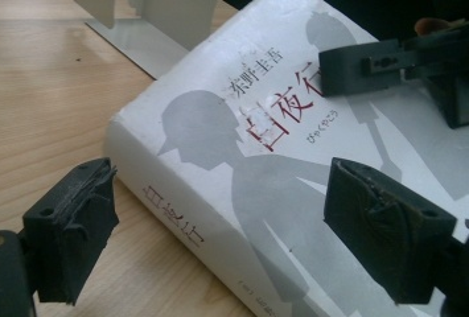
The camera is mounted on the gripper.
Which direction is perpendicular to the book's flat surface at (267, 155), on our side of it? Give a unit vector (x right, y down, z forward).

(0.22, -0.34, -0.92)

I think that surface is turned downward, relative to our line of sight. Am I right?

No

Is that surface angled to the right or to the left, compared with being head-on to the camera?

Right

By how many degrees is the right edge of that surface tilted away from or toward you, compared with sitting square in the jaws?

Away by 4 degrees

